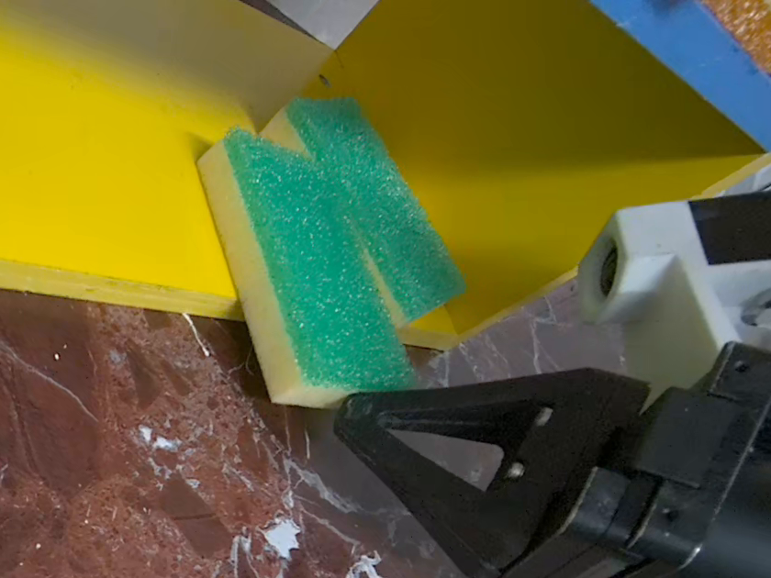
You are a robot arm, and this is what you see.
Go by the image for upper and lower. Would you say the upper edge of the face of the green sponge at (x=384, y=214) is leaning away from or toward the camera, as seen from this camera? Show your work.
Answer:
Normal (right, down, forward): x=0.77, y=-0.50, z=-0.40
Result: Away from the camera
